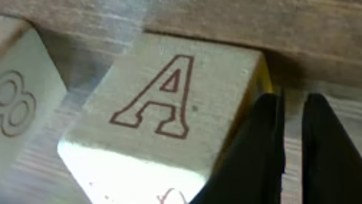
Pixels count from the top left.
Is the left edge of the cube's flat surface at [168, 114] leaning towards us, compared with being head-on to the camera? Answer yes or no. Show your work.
Normal (right, down, forward): [-0.24, -0.58, -0.78]
Result: No
